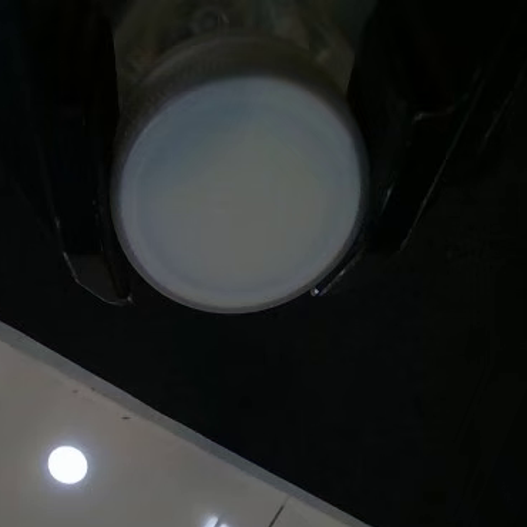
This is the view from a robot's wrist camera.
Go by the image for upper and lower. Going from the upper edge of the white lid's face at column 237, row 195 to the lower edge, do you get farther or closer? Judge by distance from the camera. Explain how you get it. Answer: Normal (right, down, forward): x=0.11, y=0.46, z=-0.88
Result: Farther
